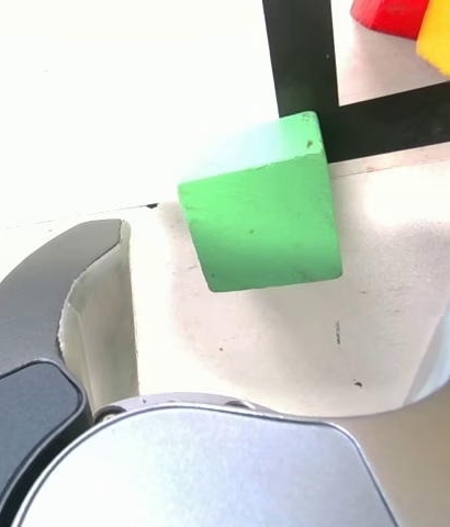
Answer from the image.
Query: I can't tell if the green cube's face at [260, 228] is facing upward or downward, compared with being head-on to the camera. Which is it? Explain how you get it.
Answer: Normal (right, down, forward): (-0.11, 0.54, -0.83)
Result: Down.
